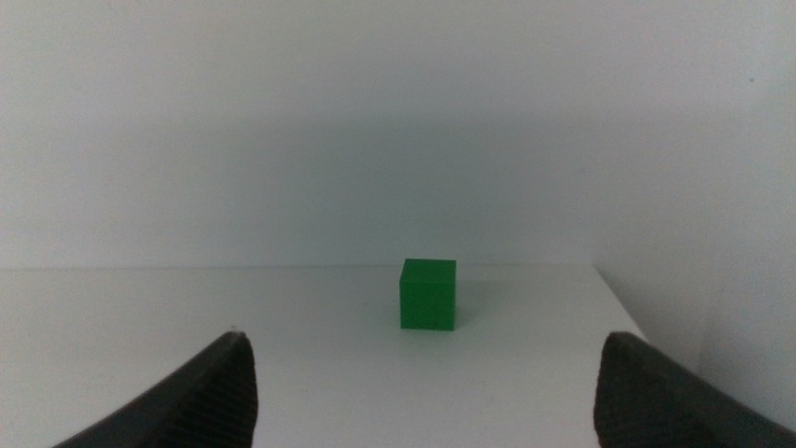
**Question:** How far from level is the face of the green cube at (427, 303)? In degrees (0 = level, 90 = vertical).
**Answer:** 90 degrees

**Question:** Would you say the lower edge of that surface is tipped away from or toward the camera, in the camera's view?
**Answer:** away from the camera

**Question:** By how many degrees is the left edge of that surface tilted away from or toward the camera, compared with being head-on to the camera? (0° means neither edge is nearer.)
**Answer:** 4 degrees away from the camera

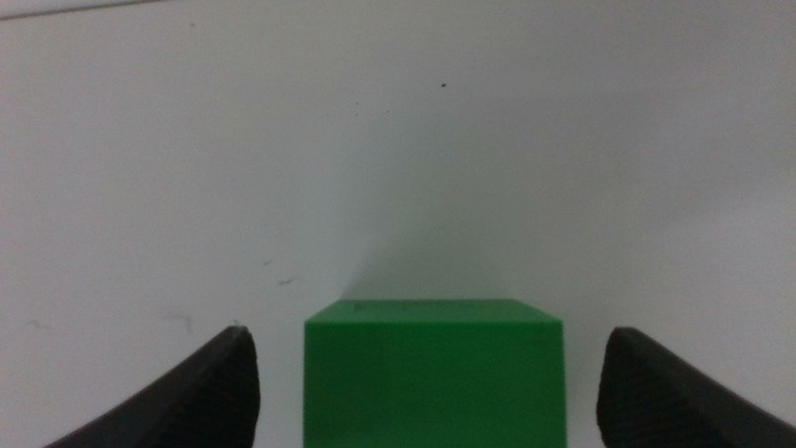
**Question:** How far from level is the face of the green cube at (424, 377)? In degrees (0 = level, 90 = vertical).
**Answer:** 1 degree

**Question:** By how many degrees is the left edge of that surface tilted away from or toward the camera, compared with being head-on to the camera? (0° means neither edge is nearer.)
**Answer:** 3 degrees toward the camera

